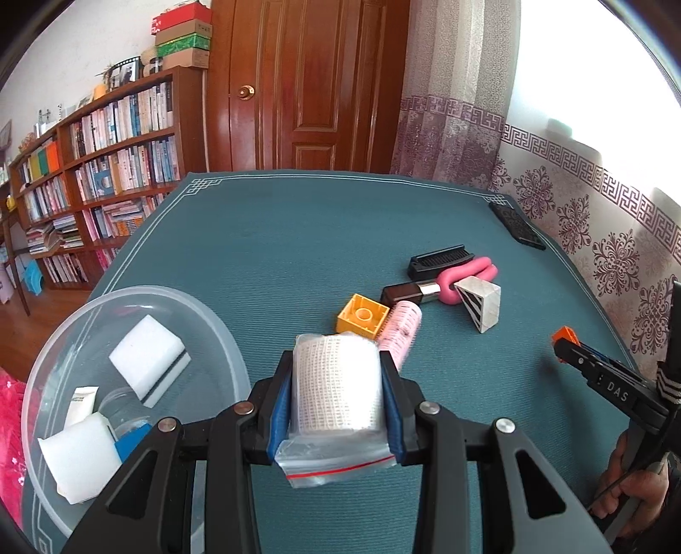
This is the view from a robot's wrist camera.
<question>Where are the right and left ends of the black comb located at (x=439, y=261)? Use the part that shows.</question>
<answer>(x=471, y=249) and (x=407, y=274)</answer>
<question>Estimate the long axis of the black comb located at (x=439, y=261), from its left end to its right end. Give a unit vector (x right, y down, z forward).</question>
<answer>[0.87, -0.29, 0.41]</answer>
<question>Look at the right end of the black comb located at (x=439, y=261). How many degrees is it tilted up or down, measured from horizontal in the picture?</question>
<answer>21° up.</answer>
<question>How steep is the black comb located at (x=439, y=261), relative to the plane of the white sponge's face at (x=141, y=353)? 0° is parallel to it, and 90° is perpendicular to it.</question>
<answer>5°.</answer>
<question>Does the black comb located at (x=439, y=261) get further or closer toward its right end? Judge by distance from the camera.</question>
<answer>Further.</answer>
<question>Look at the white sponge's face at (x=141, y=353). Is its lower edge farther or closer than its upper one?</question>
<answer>Closer.</answer>
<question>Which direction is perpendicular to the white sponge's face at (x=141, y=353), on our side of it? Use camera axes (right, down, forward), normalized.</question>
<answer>[0.18, -0.72, -0.67]</answer>
